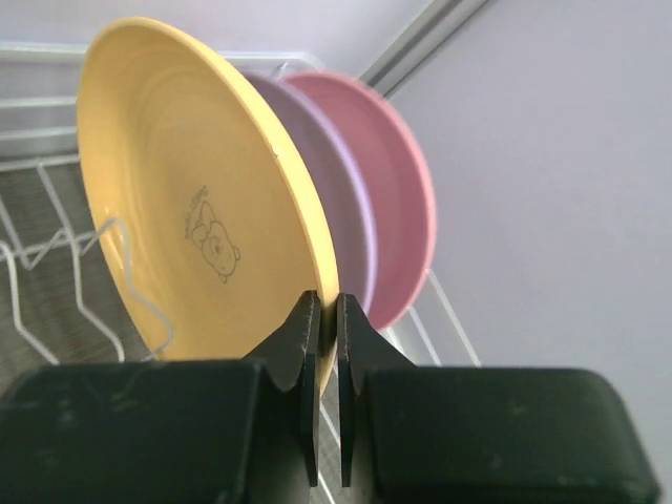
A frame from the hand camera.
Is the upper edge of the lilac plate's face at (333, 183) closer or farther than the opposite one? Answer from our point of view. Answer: Closer.
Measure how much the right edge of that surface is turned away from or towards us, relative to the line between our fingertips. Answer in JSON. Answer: {"direction": "towards", "degrees": 43}
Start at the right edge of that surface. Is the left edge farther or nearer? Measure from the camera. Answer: Farther.
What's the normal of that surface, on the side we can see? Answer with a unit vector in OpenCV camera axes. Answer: (-0.68, 0.25, -0.69)
